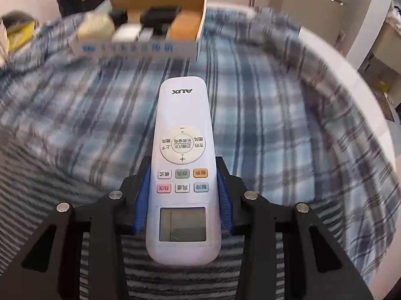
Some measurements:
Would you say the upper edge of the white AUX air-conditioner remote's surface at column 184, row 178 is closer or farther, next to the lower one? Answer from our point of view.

Farther

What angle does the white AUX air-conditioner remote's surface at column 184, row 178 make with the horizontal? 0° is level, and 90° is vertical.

5°

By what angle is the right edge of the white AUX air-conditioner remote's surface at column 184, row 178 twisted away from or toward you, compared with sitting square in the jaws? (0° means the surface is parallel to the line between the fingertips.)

Toward by 5°

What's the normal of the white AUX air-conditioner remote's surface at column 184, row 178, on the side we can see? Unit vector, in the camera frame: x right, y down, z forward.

x=0.00, y=-0.46, z=-0.89

